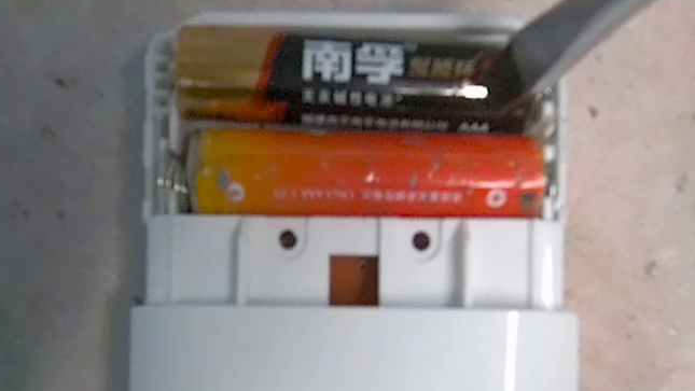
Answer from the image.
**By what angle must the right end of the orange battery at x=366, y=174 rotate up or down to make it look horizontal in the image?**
turn it up by 1 degree

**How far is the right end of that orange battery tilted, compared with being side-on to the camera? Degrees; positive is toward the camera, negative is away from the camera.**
-1

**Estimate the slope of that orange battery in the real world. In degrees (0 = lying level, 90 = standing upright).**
0 degrees

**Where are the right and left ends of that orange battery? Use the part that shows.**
x=547, y=177 and x=187, y=173

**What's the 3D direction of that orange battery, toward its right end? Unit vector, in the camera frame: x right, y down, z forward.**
x=1.00, y=0.01, z=0.00

